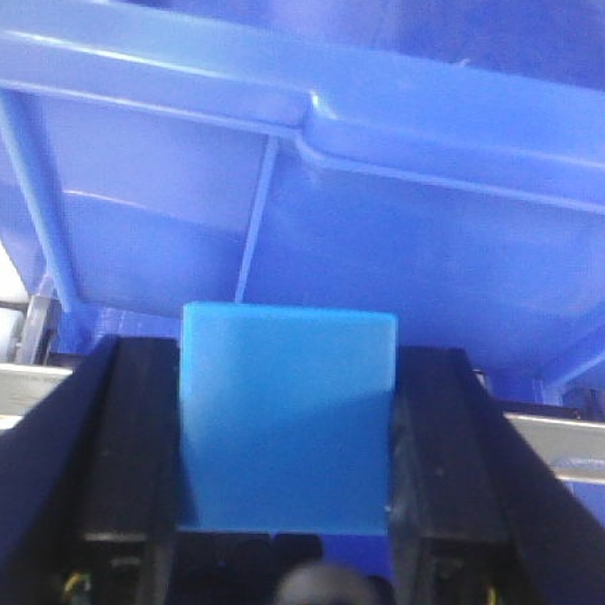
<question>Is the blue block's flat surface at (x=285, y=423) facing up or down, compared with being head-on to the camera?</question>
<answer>down</answer>
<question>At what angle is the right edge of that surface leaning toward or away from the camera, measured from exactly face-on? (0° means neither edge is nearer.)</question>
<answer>away by 6 degrees</answer>
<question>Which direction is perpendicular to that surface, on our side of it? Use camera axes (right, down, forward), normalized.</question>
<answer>[0.13, 0.13, -0.98]</answer>
